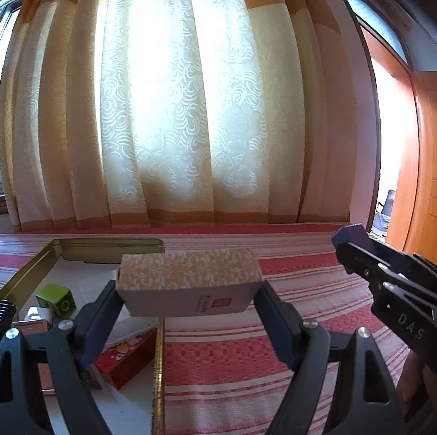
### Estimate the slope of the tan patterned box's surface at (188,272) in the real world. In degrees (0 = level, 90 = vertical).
24 degrees

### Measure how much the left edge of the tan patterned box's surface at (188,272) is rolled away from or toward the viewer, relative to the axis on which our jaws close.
2 degrees toward

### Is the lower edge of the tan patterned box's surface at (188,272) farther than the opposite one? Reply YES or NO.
NO

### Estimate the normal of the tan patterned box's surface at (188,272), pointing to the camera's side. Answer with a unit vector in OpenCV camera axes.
x=0.15, y=-0.74, z=-0.65

